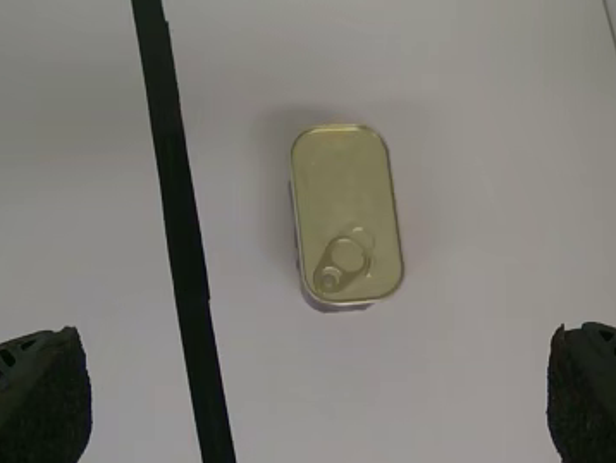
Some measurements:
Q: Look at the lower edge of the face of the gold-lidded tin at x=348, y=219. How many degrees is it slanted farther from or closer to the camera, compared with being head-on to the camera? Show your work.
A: Normal (right, down, forward): x=0.07, y=-0.24, z=-0.97
Result: Closer by 15 deg
